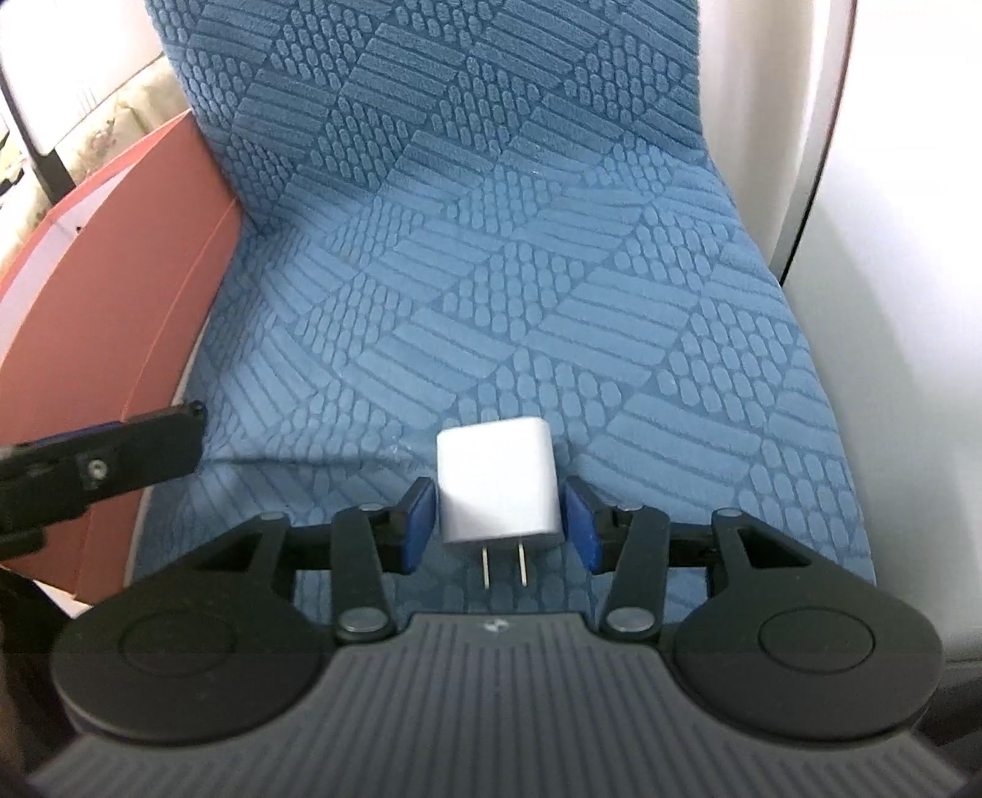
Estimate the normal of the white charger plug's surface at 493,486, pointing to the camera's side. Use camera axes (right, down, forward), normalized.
[-0.20, -0.46, -0.87]

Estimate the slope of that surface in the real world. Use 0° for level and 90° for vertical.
2 deg.

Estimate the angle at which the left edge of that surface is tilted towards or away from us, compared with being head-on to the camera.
Away by 12 deg.

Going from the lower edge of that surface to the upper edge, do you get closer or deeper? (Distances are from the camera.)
Deeper.

